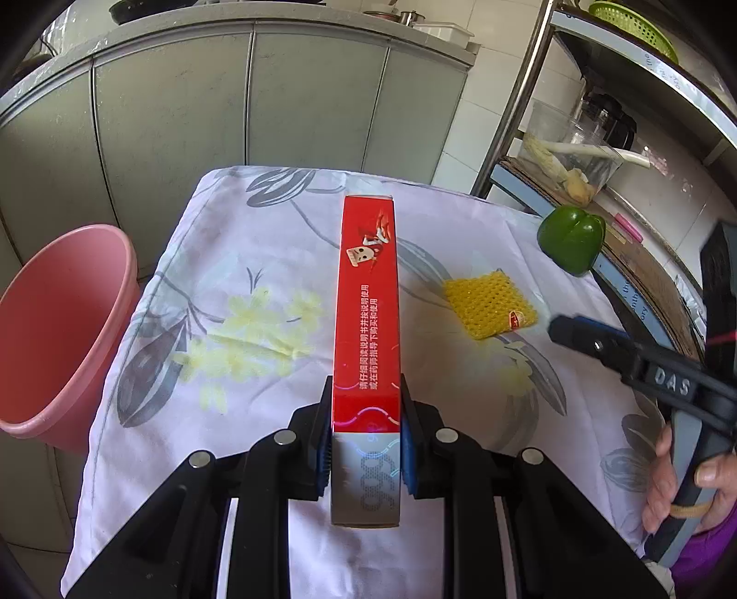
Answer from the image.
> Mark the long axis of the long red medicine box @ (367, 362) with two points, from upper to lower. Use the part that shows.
(369, 196) and (364, 526)
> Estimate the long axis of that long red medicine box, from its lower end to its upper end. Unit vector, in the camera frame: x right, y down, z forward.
[0.01, -0.92, 0.39]
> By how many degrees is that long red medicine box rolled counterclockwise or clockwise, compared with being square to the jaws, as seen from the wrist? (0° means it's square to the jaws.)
CW by 1°
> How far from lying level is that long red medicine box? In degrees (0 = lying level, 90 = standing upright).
19°
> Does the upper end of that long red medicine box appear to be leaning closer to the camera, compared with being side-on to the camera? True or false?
false
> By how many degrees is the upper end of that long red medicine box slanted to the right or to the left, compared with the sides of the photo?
right by 1°
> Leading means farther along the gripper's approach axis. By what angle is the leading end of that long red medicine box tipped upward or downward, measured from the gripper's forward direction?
up by 54°
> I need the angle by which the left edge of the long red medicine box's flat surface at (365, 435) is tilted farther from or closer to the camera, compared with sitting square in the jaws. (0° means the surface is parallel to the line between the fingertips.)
closer by 2°
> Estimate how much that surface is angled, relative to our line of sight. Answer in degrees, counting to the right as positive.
3
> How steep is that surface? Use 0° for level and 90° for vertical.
22°
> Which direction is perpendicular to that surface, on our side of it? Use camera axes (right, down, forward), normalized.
[0.06, -0.37, -0.93]
